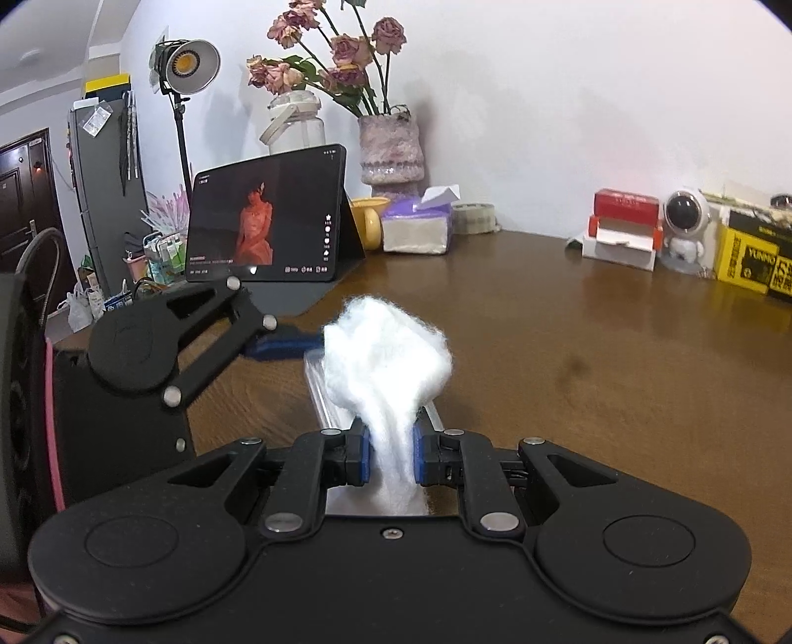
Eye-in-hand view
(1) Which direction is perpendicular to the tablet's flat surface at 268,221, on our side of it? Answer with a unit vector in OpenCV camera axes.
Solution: (-0.30, 0.03, -0.95)
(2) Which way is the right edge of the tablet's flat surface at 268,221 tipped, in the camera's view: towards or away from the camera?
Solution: towards the camera
